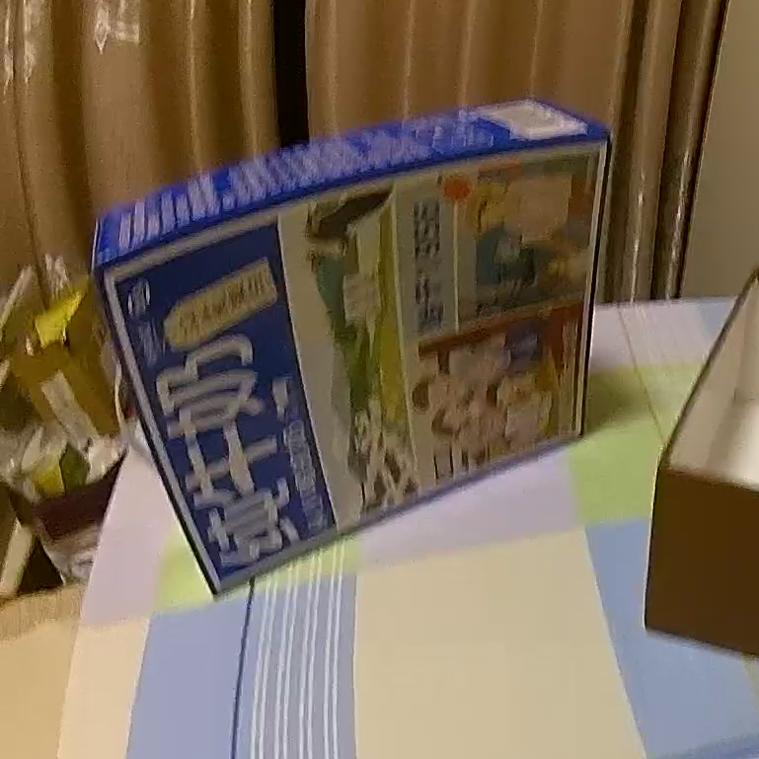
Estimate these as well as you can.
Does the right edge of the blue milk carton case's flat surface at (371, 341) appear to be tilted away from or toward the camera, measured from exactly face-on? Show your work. Normal (right, down, forward): [0.32, 0.46, -0.82]
Result: away from the camera
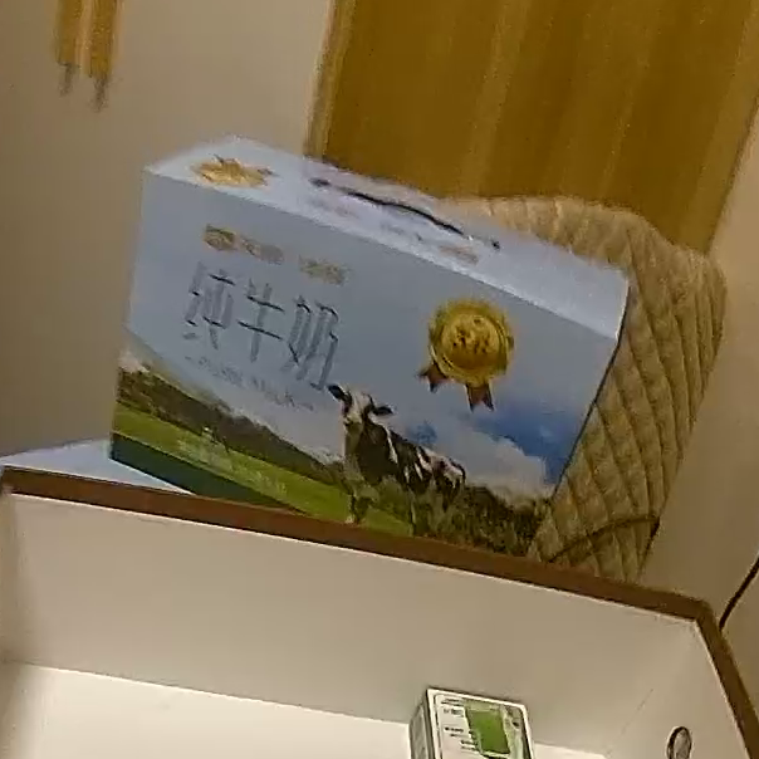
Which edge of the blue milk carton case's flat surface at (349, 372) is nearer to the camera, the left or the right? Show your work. Normal (right, down, forward): [-0.29, 0.32, -0.90]
Result: the right edge
